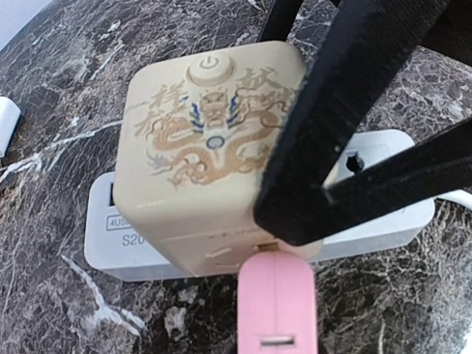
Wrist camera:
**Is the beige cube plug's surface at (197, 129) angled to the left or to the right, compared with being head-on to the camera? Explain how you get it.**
Normal (right, down, forward): x=-0.17, y=-0.50, z=-0.85
Result: Left.

